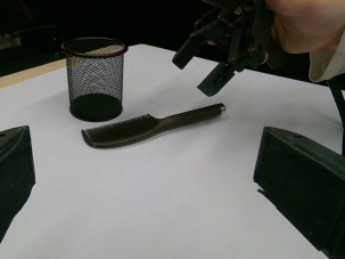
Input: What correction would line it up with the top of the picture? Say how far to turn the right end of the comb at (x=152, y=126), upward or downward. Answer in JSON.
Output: {"turn": "down", "degrees": 14}
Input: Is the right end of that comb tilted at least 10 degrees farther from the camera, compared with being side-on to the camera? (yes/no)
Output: Yes
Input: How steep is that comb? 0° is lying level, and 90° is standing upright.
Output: 4 degrees
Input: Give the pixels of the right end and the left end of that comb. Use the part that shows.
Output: (x=225, y=108) and (x=84, y=142)
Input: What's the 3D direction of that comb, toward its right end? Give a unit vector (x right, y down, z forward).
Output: [0.86, -0.22, 0.46]
